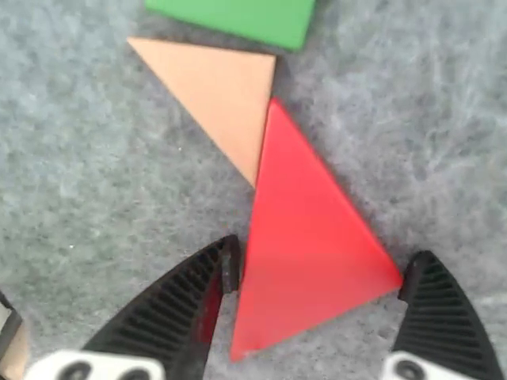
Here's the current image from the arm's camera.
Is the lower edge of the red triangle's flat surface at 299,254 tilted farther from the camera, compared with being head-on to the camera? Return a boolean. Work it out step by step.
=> Normal (right, down, forward): [-0.09, 0.45, -0.89]
Result: True
